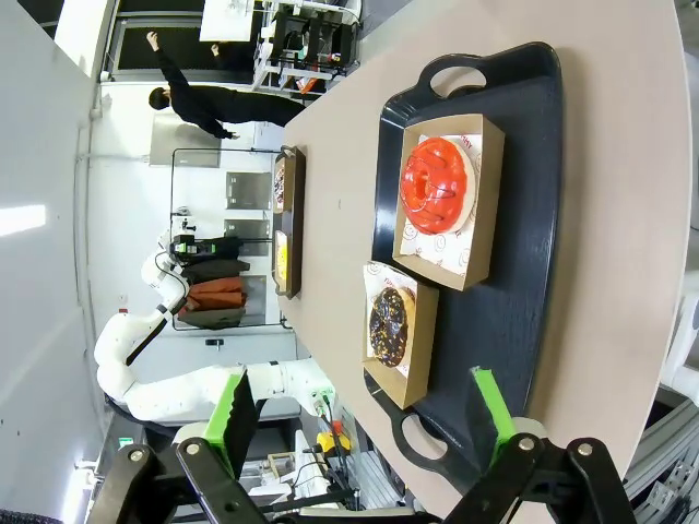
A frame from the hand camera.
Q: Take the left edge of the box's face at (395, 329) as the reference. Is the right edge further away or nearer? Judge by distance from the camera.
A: nearer
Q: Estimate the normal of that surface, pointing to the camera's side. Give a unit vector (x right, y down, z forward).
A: x=-0.92, y=0.00, z=-0.40
